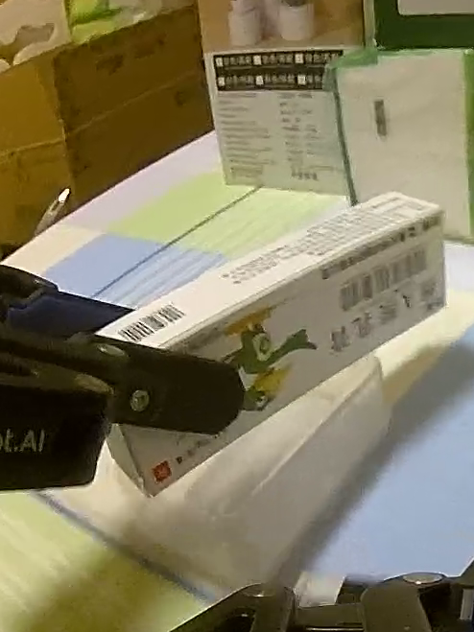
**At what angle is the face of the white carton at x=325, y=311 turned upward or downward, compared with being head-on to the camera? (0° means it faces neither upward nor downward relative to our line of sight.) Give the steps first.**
Normal (right, down, forward): [0.48, 0.29, -0.83]
Result: Downward by 21 deg.

